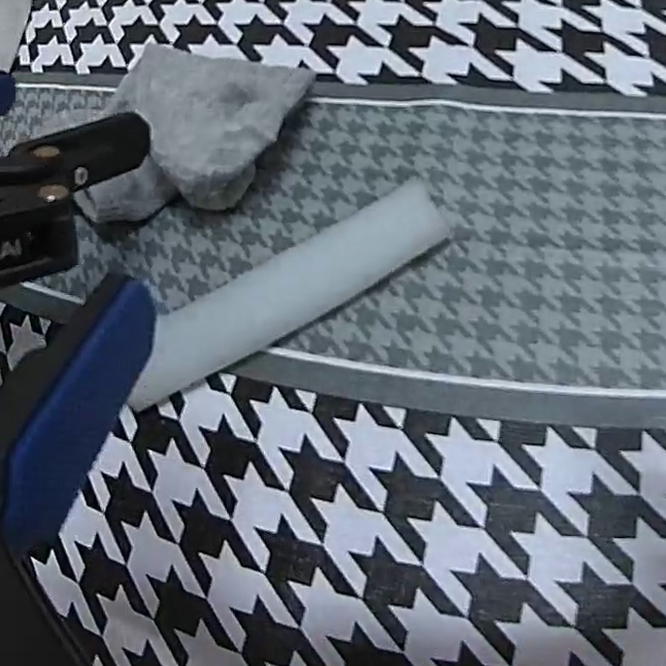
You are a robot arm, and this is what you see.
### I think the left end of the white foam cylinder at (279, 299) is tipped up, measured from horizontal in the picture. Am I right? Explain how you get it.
Ends: left (119, 388); right (437, 203)
Result: nope

